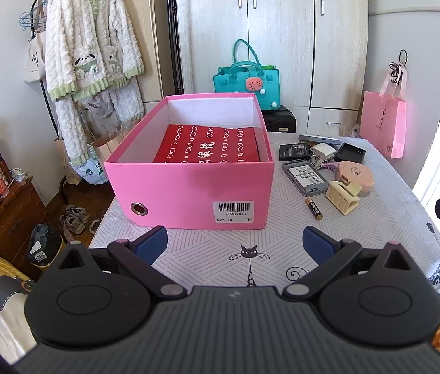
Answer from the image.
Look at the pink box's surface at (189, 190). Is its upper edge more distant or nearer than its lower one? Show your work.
Normal (right, down, forward): (-0.07, 0.65, -0.76)
Result: nearer
